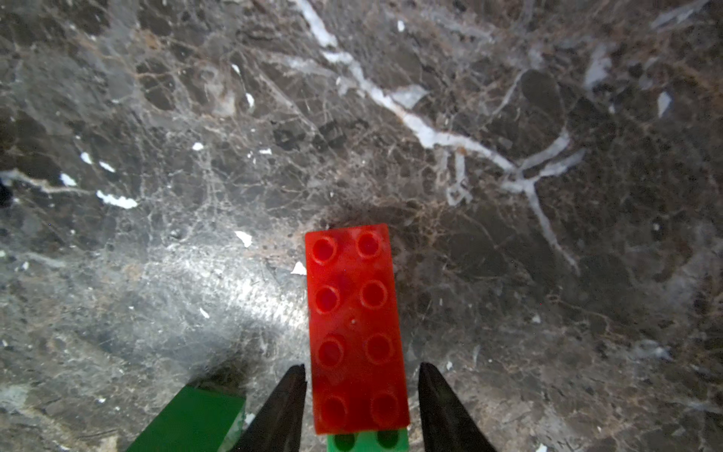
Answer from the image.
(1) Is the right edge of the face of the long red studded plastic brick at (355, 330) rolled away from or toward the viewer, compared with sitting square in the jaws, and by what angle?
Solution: toward the viewer by 1°
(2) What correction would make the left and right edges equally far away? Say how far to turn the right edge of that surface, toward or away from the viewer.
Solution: turn it away from the viewer by 2°
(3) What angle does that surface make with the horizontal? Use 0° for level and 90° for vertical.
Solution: 18°
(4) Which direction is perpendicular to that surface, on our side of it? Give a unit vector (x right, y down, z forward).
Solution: [-0.01, -0.16, -0.99]
